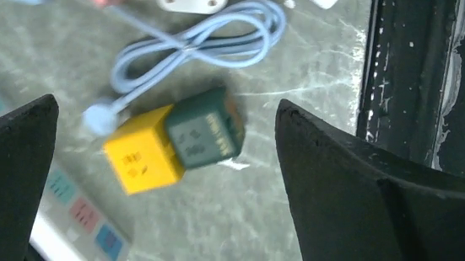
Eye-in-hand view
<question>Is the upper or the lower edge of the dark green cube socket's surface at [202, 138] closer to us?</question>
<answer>The upper edge</answer>
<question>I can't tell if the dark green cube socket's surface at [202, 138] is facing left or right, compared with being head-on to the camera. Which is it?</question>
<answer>Left</answer>
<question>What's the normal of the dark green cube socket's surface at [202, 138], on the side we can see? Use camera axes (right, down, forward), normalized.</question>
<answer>[-0.14, 0.41, -0.90]</answer>
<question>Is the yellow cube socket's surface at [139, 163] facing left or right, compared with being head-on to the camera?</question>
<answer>Left</answer>
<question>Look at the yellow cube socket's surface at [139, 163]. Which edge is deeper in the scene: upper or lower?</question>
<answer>The lower edge</answer>
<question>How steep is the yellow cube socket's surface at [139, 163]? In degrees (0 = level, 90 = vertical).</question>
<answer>8 deg</answer>
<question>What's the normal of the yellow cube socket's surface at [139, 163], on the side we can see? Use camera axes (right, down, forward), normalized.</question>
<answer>[-0.18, 0.45, -0.88]</answer>
